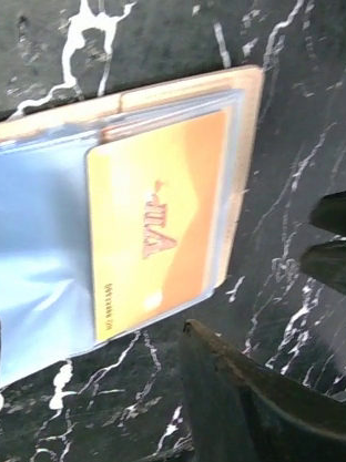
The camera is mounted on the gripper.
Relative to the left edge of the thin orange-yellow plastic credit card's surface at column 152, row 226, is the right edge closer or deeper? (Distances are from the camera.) Deeper.
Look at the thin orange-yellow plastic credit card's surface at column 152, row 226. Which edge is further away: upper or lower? Lower.
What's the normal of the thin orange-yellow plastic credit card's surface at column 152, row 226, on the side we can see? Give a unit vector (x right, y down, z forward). [0.59, 0.46, -0.66]
